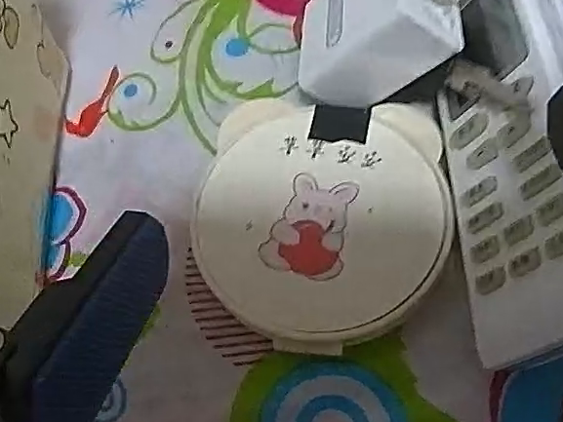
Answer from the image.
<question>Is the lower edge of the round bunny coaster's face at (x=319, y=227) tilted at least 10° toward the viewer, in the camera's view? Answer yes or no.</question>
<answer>Yes</answer>
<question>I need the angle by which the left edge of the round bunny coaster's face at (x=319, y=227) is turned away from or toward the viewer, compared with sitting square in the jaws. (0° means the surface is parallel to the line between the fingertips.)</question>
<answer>1° toward</answer>
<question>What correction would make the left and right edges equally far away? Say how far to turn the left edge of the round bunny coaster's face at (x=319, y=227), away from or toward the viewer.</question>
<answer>Turn it 5° toward the viewer</answer>
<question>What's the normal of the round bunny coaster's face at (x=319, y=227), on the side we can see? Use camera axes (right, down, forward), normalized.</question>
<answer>(-0.14, -0.44, -0.89)</answer>
